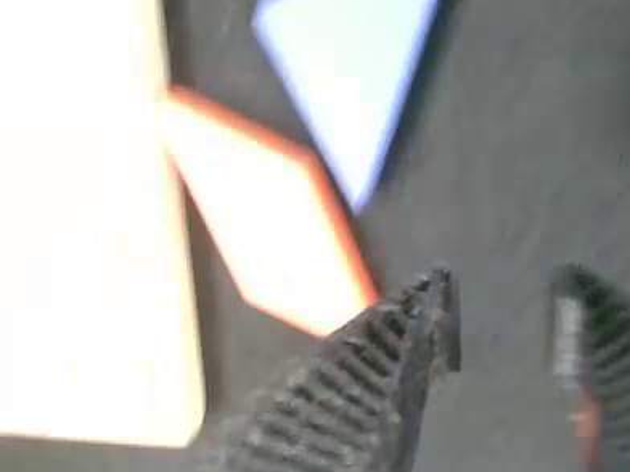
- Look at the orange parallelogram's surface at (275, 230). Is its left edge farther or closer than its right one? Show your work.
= Normal (right, down, forward): x=-0.33, y=0.40, z=-0.86
Result: farther
